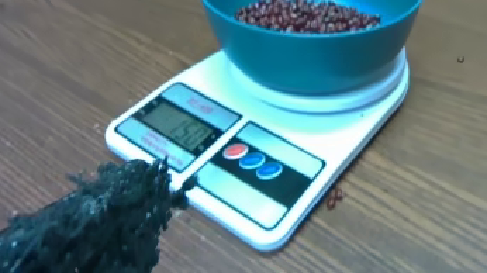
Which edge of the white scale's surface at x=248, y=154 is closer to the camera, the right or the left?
right
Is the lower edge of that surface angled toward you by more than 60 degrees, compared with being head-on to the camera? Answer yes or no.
no
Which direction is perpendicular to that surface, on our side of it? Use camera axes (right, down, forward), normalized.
(-0.16, -0.64, -0.75)
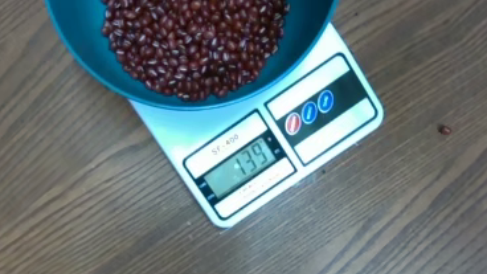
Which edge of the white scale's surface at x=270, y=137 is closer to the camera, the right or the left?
left
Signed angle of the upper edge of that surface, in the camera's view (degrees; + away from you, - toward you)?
2
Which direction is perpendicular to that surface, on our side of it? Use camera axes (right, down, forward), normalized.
(0.12, -0.04, -0.99)
